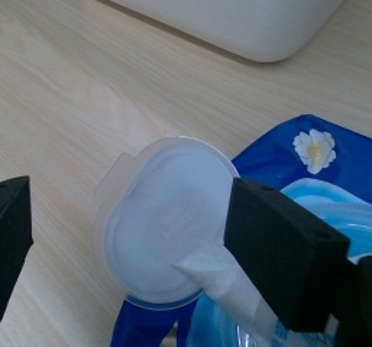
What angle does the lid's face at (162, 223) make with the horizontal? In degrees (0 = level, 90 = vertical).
20 degrees
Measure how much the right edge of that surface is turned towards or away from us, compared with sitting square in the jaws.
away from us by 6 degrees
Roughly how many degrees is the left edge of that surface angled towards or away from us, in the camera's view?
towards us by 17 degrees
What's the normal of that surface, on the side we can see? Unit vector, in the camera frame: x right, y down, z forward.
[0.36, -0.25, -0.90]
